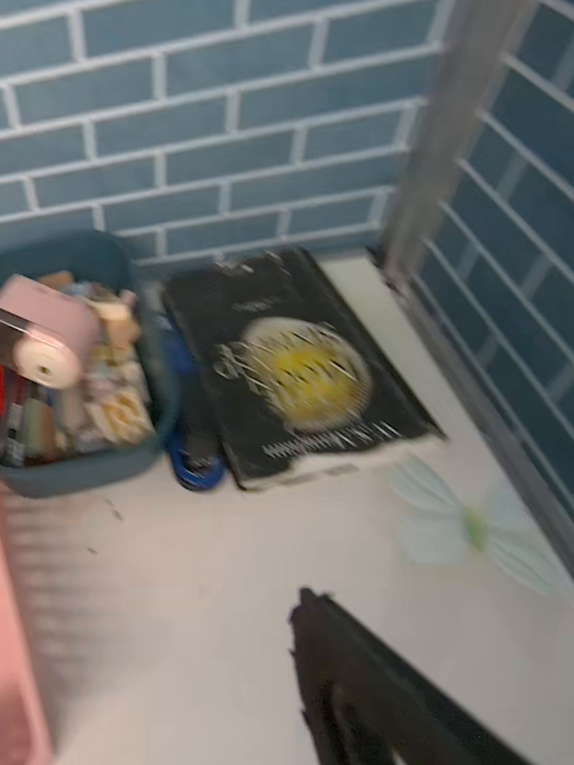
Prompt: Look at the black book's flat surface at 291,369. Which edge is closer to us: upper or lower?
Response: The lower edge.

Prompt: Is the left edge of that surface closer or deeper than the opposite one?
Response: Closer.

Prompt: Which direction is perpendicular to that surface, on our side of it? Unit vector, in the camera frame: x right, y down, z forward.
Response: (0.19, -0.59, -0.78)

